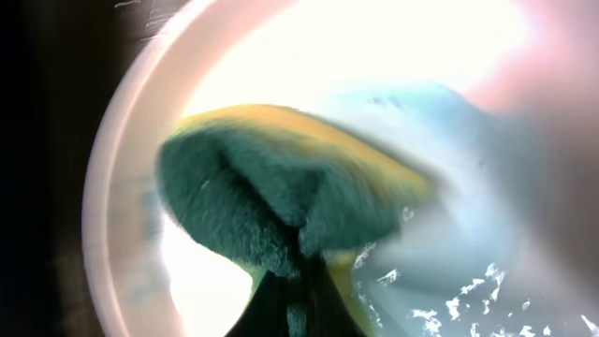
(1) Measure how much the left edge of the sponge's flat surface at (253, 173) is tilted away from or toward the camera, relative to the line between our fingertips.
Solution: away by 13 degrees
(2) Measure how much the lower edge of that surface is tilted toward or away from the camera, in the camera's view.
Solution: away by 12 degrees
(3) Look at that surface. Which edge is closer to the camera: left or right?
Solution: right
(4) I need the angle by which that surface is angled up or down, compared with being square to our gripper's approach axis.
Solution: up by 15 degrees
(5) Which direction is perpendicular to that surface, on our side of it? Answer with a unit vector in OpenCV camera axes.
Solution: (-0.22, 0.18, -0.96)
